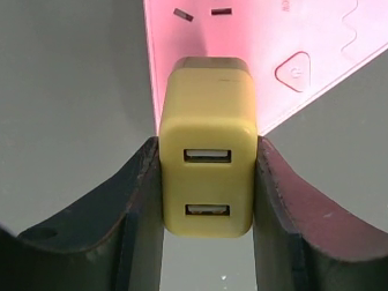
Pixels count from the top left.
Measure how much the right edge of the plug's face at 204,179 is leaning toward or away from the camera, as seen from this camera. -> away from the camera by 1°
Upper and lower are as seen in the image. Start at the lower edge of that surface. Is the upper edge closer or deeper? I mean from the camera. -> closer
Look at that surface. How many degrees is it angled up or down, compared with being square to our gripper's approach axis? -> up by 28°
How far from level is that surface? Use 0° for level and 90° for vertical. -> 11°
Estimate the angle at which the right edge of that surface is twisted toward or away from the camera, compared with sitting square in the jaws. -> away from the camera by 2°
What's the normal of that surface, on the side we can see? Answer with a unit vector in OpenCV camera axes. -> [0.00, 0.48, -0.88]
